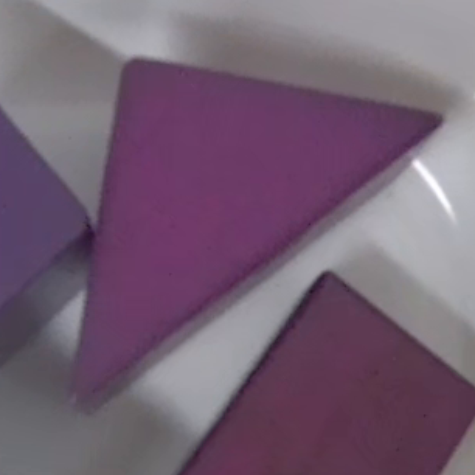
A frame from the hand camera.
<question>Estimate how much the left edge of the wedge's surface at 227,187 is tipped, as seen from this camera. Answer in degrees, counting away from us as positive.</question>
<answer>-2</answer>
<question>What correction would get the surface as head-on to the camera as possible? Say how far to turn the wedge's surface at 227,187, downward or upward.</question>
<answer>turn it 14 degrees down</answer>
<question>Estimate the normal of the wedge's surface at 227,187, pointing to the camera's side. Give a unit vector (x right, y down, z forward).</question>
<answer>(0.04, -0.20, -0.98)</answer>
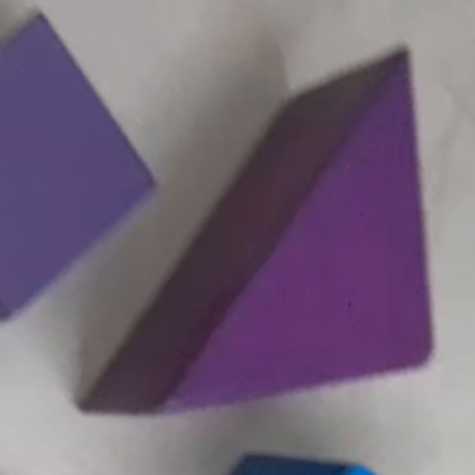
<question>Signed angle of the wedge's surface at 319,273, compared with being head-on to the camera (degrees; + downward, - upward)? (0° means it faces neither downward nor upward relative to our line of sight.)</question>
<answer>-4</answer>
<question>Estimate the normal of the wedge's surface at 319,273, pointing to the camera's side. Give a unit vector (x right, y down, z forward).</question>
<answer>(0.45, -0.10, -0.89)</answer>
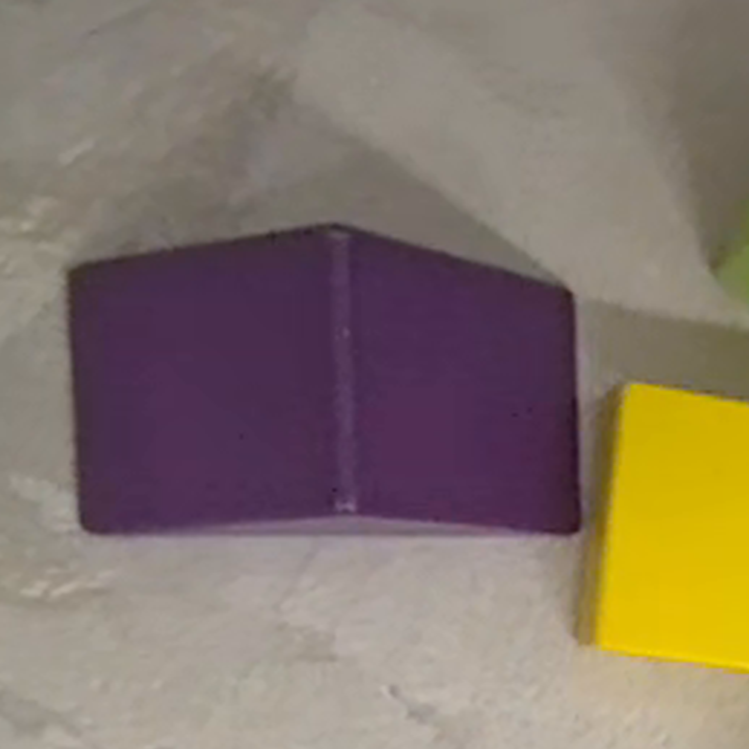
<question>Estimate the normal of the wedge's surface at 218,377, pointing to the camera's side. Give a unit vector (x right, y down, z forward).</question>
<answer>(-0.60, -0.12, -0.79)</answer>
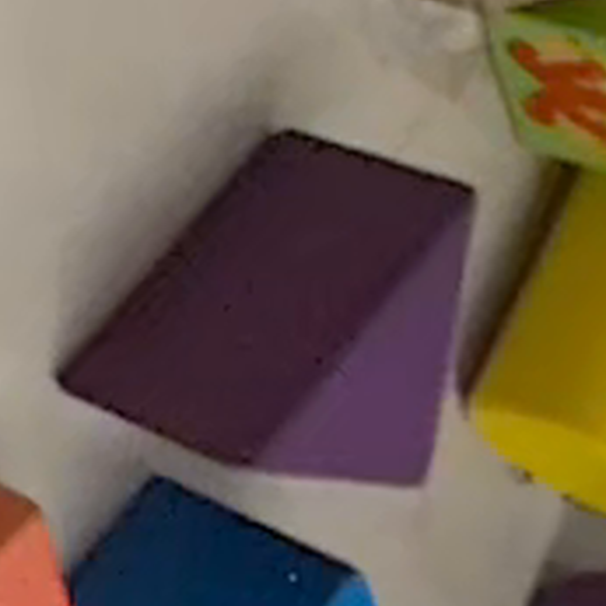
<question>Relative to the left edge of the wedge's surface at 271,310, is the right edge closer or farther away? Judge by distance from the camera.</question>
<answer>closer</answer>
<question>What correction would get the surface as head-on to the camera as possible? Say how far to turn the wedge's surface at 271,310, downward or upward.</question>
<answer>turn it 40 degrees down</answer>
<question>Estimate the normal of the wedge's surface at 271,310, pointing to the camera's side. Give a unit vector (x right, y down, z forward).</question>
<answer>(-0.12, -0.64, -0.76)</answer>
